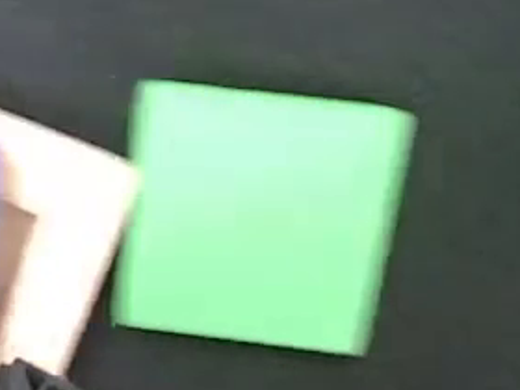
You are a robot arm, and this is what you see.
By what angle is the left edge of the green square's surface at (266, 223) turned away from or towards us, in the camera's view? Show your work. Normal (right, down, forward): [0.21, 0.18, -0.96]
Result: 13 degrees towards us.
